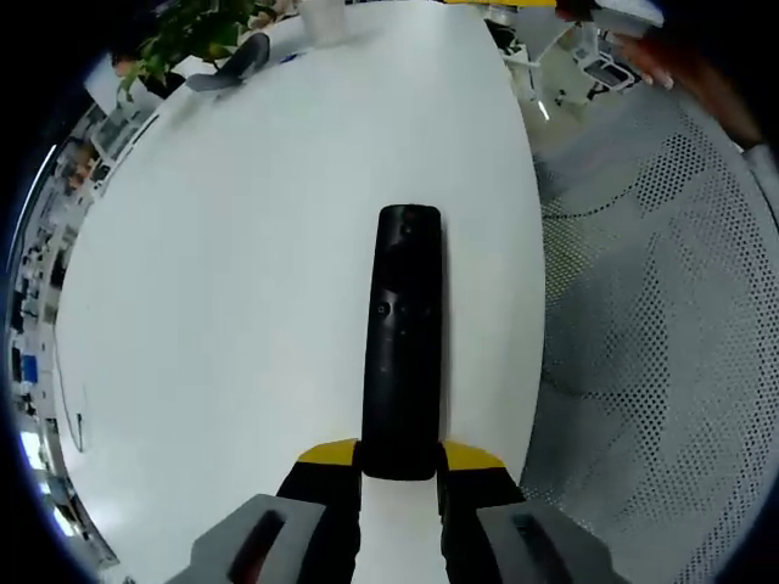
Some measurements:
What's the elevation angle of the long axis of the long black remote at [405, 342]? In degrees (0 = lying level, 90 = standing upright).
1°
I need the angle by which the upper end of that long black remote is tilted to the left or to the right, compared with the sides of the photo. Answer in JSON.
{"direction": "right", "degrees": 3}
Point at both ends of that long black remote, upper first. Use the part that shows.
[413, 204] and [397, 480]
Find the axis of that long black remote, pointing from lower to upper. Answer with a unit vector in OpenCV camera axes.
x=0.07, y=-0.96, z=0.27
